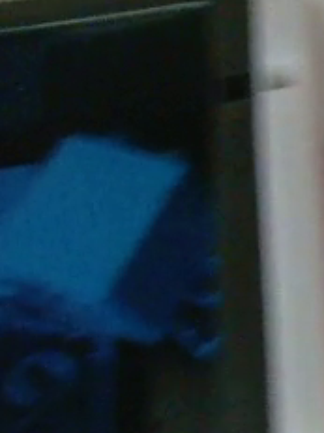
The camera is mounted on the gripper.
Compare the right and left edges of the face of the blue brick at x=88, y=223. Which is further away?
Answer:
Left
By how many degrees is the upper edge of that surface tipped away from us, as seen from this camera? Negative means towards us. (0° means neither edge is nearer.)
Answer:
29
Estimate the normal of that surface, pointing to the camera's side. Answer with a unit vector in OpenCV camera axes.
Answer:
(-0.38, -0.44, -0.81)
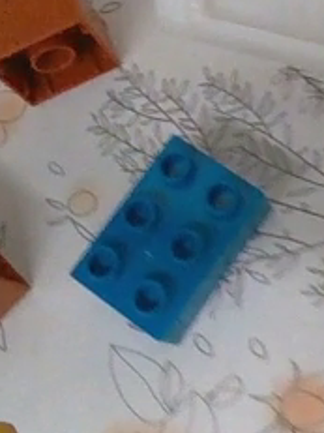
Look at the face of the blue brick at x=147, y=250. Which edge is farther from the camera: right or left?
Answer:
Left
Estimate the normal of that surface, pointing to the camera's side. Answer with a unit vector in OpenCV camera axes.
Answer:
(-0.25, -0.22, -0.94)
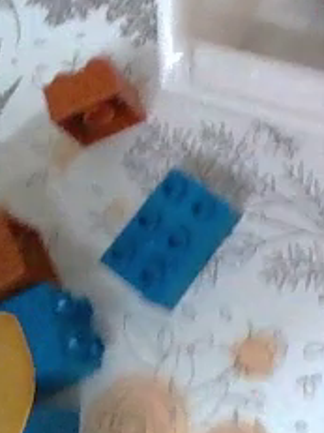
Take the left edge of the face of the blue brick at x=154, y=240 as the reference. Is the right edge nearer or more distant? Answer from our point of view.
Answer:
Nearer
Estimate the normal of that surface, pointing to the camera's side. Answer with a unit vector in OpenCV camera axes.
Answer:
(-0.36, -0.28, -0.89)
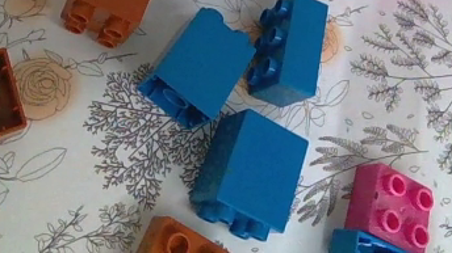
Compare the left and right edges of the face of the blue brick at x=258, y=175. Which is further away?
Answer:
Right
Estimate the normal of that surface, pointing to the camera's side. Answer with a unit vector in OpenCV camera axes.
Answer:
(0.39, -0.13, -0.91)
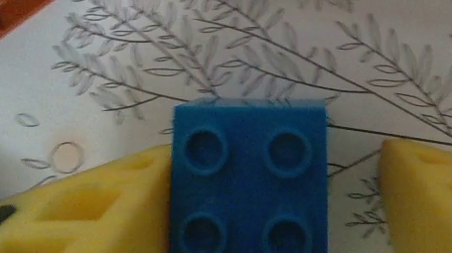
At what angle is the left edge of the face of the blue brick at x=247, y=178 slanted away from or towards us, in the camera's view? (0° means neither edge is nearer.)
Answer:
7° away
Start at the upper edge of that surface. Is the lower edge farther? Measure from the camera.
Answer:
Yes
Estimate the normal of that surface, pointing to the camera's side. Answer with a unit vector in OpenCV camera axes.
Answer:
(-0.18, 0.15, -0.97)
